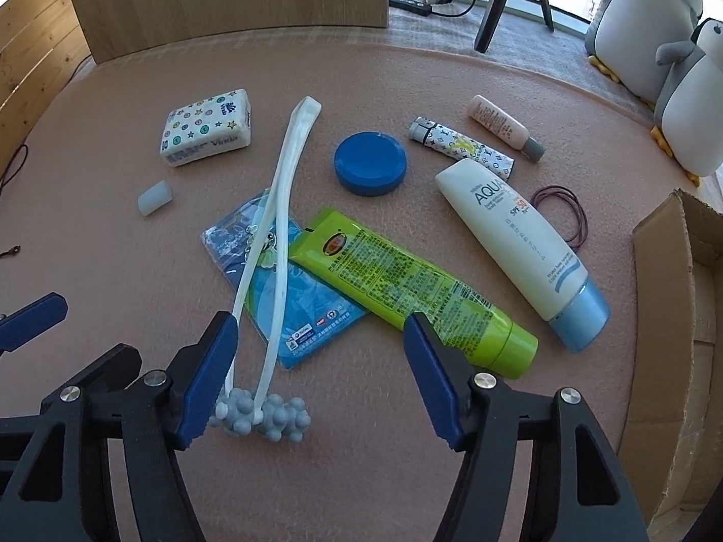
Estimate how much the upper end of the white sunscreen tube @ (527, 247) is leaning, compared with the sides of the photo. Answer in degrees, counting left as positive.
39
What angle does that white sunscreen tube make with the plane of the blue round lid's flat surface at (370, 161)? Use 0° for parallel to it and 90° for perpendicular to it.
5°
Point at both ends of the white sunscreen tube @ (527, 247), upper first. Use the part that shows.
(448, 162) and (593, 341)
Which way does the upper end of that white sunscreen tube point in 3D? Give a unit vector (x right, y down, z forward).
(-0.53, -0.78, 0.34)
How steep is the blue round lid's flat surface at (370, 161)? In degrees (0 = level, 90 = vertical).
2°
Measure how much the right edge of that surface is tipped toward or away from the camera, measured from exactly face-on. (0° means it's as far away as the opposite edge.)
0°
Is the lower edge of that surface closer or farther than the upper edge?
closer
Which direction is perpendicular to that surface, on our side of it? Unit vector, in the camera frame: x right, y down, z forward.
(-0.02, -0.30, -0.95)
